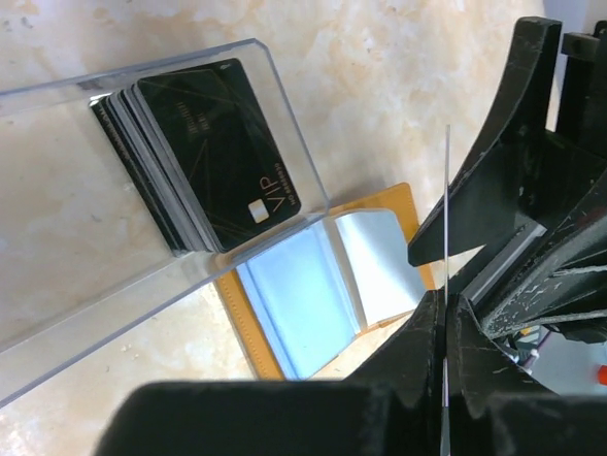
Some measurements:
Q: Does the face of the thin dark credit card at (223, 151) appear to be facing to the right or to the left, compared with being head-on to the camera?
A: Right.
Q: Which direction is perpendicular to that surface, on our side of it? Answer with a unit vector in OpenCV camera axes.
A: [0.57, 0.03, -0.82]
